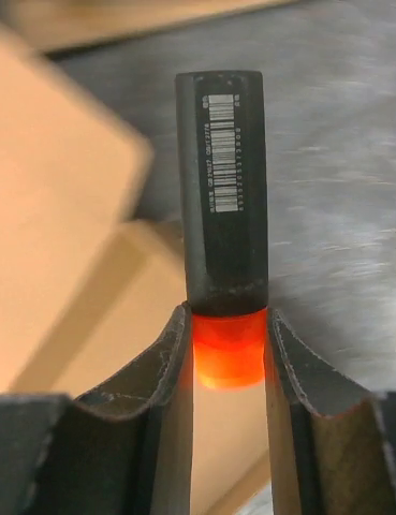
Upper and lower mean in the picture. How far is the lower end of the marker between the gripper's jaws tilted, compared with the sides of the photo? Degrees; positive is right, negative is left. 2
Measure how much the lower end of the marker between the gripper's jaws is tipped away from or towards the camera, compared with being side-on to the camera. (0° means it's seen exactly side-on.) 11 degrees away from the camera
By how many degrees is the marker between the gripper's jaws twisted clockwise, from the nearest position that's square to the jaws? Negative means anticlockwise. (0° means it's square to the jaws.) -2
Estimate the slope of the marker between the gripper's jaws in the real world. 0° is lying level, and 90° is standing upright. 10 degrees
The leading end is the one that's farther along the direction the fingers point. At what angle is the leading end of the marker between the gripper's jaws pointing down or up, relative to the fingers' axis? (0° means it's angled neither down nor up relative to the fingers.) 53 degrees up
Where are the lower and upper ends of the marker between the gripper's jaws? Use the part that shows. (231, 388) and (220, 71)
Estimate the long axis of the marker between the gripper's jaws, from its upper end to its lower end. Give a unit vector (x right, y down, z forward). (0.05, 0.98, 0.22)
